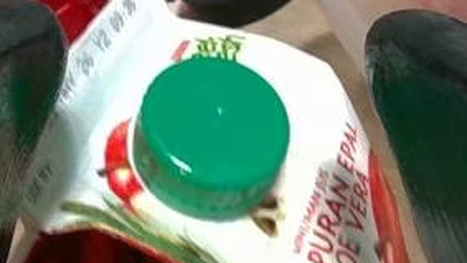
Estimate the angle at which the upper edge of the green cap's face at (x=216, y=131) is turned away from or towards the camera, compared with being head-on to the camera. 34 degrees away
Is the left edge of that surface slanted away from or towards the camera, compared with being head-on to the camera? towards
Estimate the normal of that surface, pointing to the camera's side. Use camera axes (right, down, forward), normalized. x=0.23, y=-0.54, z=-0.81
